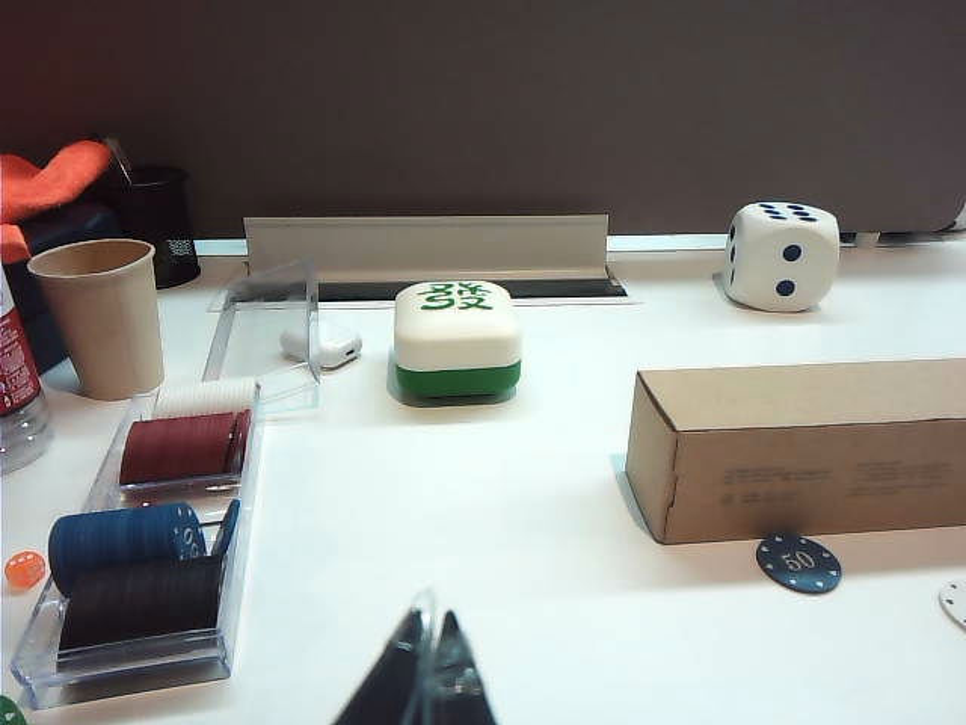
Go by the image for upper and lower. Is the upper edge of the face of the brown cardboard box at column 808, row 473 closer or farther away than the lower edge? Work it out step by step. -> Normal (right, down, forward): x=0.11, y=0.40, z=-0.91
Result: closer
